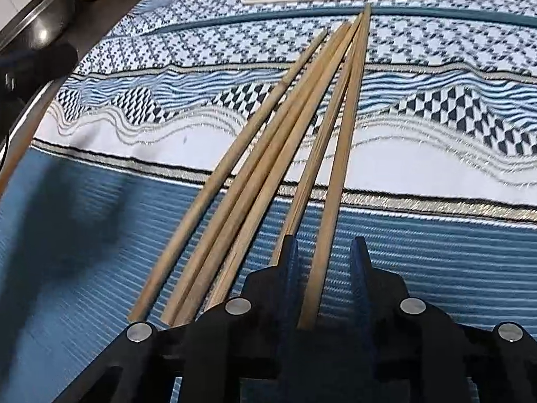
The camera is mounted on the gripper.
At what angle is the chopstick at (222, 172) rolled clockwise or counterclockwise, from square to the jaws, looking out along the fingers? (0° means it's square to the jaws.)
33 degrees clockwise

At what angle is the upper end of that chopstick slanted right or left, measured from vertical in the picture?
34 degrees right

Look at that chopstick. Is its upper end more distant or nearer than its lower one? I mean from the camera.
More distant

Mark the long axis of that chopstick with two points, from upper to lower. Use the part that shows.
(326, 29) and (132, 322)

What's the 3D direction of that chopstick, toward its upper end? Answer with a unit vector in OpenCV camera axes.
x=0.48, y=-0.82, z=0.30

